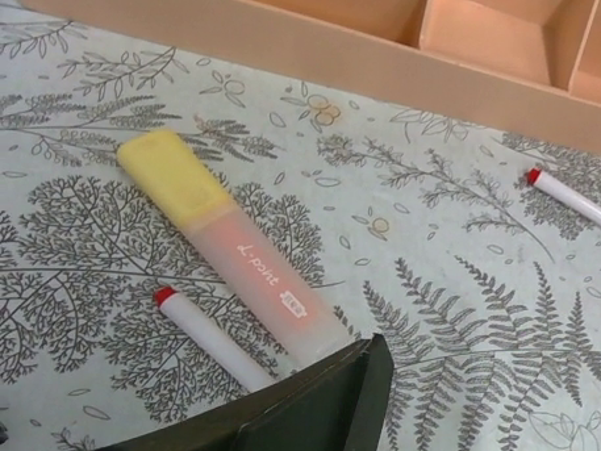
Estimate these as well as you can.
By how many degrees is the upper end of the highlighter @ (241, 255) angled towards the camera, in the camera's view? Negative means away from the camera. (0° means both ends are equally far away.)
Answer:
-17
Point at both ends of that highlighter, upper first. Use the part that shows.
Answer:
(134, 138) and (332, 355)
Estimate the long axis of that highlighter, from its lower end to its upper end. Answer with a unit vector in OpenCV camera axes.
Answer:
(-0.61, -0.74, 0.26)
